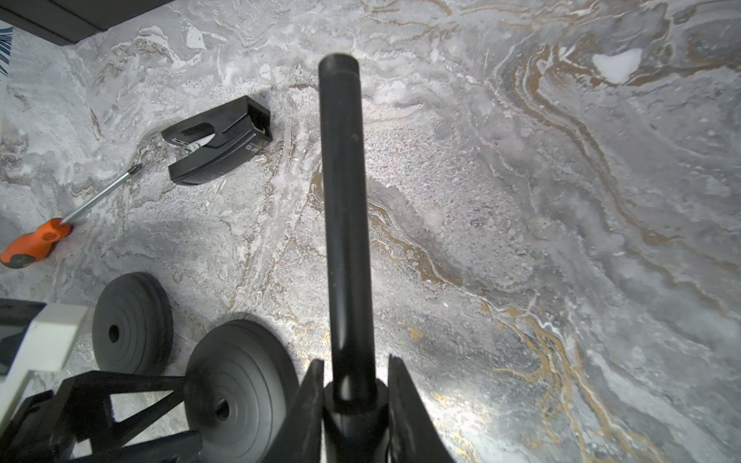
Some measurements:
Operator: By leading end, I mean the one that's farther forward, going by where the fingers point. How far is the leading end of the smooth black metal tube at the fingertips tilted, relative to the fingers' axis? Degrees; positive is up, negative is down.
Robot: 65
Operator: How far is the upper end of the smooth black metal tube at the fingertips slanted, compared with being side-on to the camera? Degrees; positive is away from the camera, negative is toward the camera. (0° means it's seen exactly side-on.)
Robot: -2
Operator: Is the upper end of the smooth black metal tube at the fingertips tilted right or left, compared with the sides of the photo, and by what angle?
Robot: 2 degrees left
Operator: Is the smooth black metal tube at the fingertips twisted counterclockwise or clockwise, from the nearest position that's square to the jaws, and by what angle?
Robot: 3 degrees counterclockwise
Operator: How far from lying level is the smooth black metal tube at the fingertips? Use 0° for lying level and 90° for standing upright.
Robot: 6 degrees
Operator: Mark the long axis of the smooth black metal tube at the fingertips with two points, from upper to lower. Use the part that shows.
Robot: (340, 54) and (352, 408)
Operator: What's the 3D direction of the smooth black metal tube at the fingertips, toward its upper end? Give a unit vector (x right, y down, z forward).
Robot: x=-0.03, y=-1.00, z=-0.04
